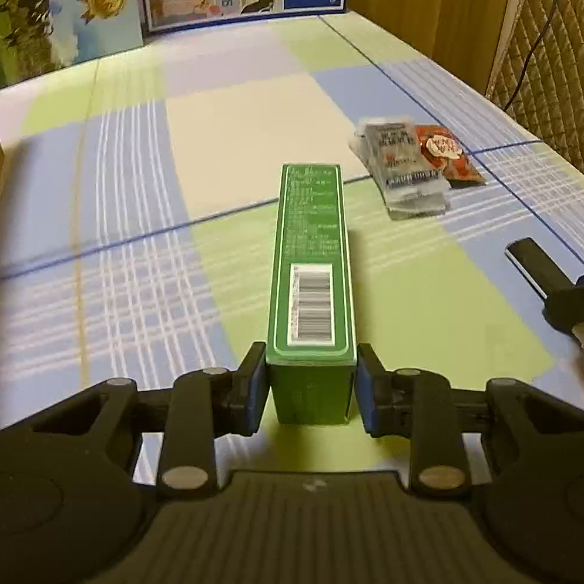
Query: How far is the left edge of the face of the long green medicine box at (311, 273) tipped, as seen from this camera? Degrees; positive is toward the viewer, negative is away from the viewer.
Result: -1
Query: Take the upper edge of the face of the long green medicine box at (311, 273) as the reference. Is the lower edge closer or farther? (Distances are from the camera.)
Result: Closer
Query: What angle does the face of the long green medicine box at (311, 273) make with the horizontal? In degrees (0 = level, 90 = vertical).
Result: 4°
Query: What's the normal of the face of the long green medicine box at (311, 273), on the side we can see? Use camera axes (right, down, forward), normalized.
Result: (-0.05, -0.63, -0.78)
